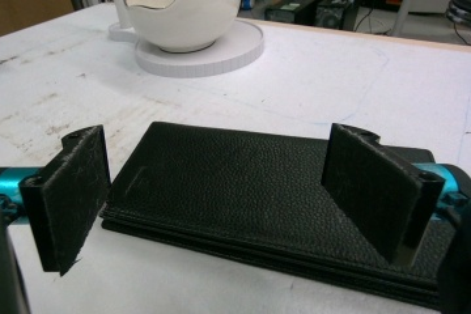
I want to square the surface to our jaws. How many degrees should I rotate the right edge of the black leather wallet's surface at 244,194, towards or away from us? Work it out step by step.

Normal (right, down, forward): [-0.02, -0.71, -0.70]
Line between the fingertips: [0.99, 0.01, 0.15]
Result: turn it away from us by 7°

